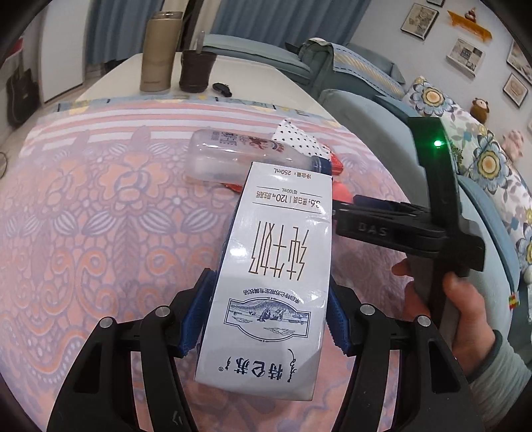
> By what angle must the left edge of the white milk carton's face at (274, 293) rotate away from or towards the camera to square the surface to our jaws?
Turn it 1° away from the camera
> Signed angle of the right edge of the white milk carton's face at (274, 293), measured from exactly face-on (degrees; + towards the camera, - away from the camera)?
-5
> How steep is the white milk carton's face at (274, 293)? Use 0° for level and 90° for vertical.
17°
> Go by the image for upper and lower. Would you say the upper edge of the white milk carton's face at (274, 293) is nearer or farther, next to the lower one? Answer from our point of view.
Farther
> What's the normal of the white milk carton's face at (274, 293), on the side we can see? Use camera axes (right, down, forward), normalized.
x=0.04, y=-0.53, z=-0.85
